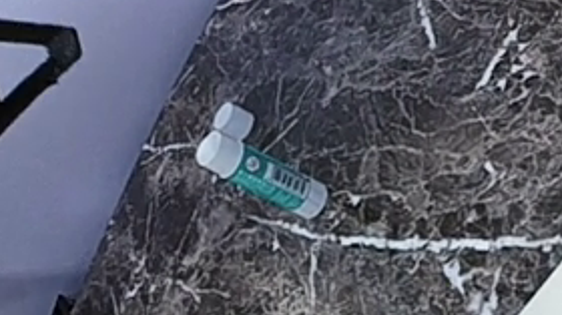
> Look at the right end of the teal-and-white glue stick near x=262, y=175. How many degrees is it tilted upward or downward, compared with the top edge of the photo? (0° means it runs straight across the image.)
down by 27 degrees
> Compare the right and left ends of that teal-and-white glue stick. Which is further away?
right
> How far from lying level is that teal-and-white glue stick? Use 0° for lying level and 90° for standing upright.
90 degrees
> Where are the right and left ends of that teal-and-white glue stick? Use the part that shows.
x=324, y=207 and x=200, y=144
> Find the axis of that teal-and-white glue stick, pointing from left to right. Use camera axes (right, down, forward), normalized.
(0.76, 0.41, 0.50)
